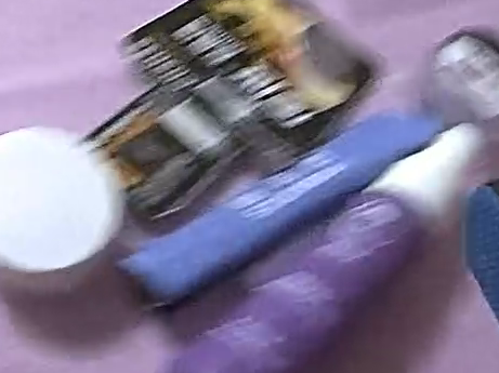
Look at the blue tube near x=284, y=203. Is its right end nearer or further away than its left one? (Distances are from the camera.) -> Further away.
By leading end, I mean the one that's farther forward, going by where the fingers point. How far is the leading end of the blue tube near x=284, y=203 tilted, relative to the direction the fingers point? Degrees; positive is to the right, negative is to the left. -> 53
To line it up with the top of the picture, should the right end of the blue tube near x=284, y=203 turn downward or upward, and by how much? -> Turn it 32 deg downward.
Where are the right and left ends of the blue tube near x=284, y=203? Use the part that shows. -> x=430, y=106 and x=134, y=291
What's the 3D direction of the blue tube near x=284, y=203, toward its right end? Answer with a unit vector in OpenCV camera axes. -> (0.75, -0.43, 0.50)
